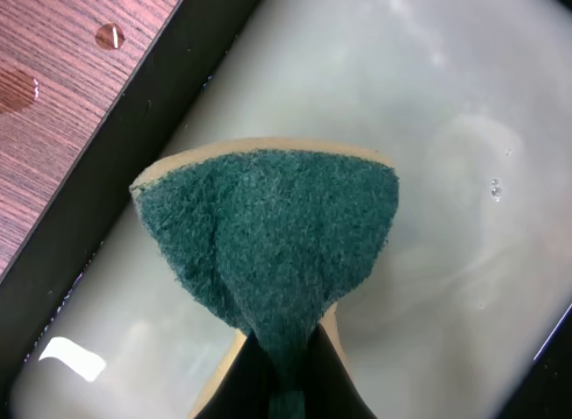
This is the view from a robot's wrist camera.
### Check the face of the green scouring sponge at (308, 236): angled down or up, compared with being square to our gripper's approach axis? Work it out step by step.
Normal (right, down, forward): (0.20, 0.06, -0.98)
Fingers: (0.01, -0.44, 0.90)
Result: up

